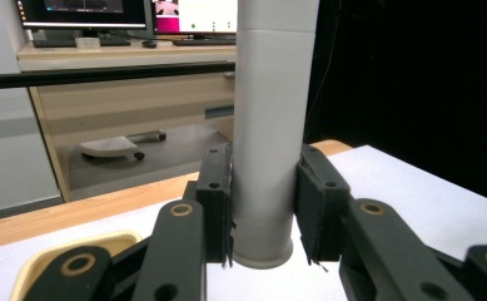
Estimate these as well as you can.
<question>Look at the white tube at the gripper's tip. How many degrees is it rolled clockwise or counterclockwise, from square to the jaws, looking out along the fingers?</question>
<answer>3° clockwise</answer>
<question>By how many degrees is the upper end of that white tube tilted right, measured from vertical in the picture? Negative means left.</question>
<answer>5</answer>
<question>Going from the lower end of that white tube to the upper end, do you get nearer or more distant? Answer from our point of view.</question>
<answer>nearer</answer>
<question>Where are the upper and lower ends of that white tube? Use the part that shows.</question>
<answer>[279, 0] and [258, 268]</answer>
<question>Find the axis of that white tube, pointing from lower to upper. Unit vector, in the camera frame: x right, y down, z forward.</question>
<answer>(0.05, -0.96, -0.26)</answer>
